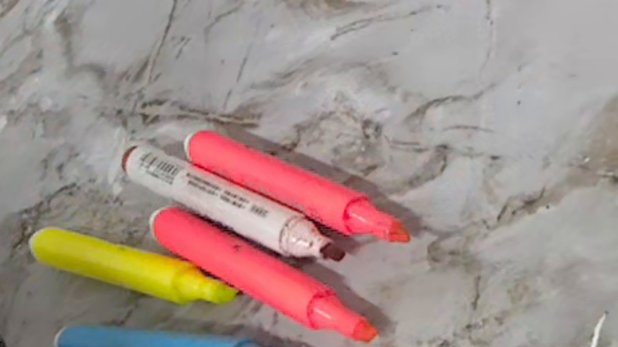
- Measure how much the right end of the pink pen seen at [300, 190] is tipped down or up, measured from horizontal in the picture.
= 24 degrees down
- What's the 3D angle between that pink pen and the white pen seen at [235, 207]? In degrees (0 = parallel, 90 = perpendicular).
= 1 degree
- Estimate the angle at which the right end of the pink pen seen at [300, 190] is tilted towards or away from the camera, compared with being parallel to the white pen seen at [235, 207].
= 0 degrees
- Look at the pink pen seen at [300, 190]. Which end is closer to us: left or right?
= right
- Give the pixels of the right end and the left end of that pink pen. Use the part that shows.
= [409, 238] and [188, 140]
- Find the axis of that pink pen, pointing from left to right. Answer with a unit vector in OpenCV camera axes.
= (0.68, 0.28, -0.68)
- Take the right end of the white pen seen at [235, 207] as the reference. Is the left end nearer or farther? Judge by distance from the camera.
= farther
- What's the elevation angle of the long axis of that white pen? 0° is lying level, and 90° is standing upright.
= 2 degrees
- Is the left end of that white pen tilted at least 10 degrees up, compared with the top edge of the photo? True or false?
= true
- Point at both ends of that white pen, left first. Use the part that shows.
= [122, 156] and [342, 256]
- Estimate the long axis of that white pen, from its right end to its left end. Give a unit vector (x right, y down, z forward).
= (-0.69, -0.26, 0.68)
